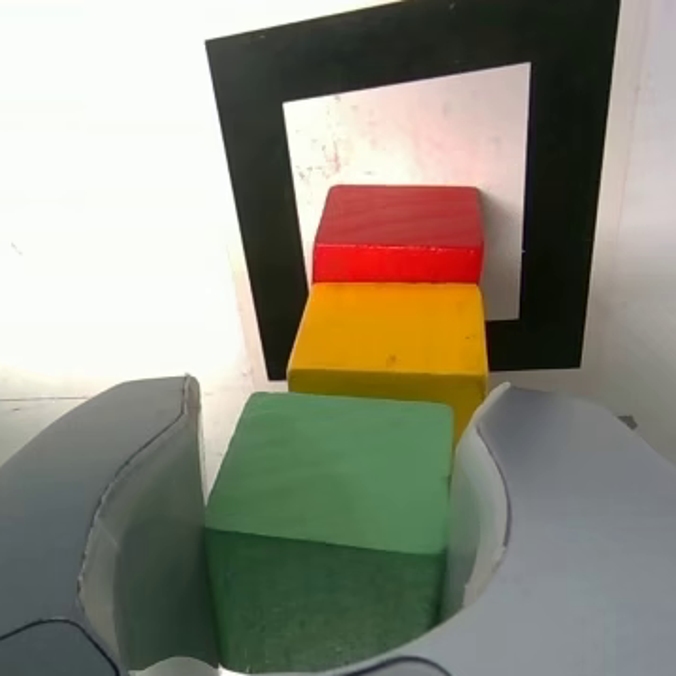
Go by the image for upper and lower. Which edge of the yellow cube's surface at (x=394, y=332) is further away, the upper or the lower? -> the upper edge
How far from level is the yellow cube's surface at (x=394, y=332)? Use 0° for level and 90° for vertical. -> 87 degrees
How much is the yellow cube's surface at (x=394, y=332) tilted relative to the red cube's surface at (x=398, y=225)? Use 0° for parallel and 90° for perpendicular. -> 2 degrees
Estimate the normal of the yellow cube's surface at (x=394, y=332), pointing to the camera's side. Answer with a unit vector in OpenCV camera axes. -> (-0.02, -0.84, -0.55)
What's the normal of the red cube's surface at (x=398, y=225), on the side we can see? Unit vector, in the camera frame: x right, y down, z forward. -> (0.01, -0.85, -0.52)
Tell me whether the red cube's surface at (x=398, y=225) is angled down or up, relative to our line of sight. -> up
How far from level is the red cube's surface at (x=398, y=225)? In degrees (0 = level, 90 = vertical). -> 89 degrees
